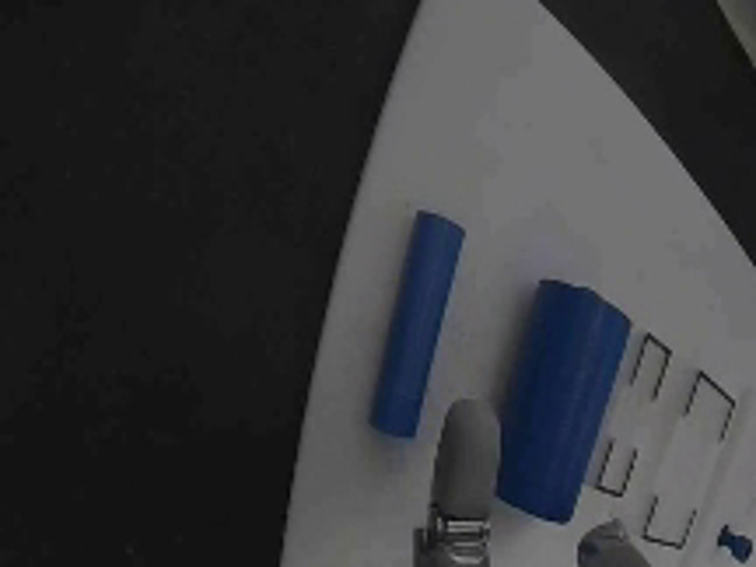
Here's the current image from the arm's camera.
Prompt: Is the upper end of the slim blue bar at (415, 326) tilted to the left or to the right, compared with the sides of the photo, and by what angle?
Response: to the right by 13°

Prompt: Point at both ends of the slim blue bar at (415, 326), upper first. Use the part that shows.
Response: (442, 216) and (391, 434)

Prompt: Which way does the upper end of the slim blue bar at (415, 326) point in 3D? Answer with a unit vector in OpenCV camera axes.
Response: (0.26, -0.96, 0.03)

